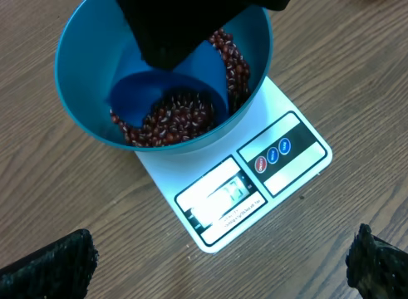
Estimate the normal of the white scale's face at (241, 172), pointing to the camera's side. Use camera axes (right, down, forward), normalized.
[-0.15, -0.24, -0.96]
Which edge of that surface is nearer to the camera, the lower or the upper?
lower
